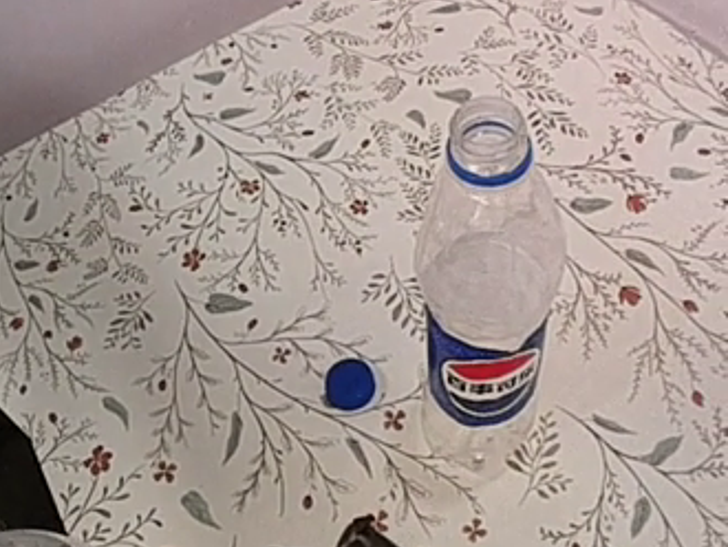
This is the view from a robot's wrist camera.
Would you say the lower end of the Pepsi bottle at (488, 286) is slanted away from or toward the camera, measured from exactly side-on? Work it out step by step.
Ends: lower (476, 474); upper (483, 97)
Axis, upper to lower (right, down, forward): [0.11, 0.69, 0.72]
Result: away from the camera

